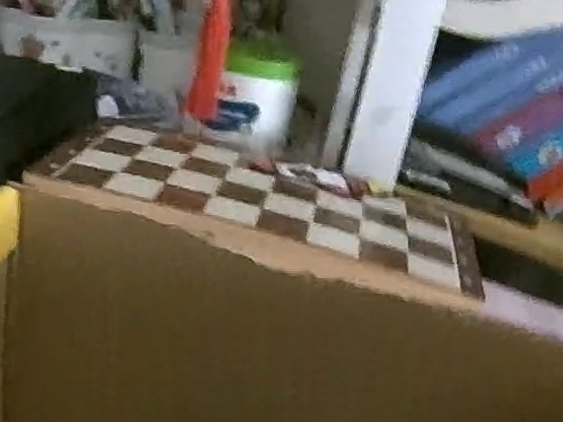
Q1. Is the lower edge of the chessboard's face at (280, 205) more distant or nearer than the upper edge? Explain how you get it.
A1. Normal (right, down, forward): x=0.23, y=-0.90, z=-0.38
Result: Nearer

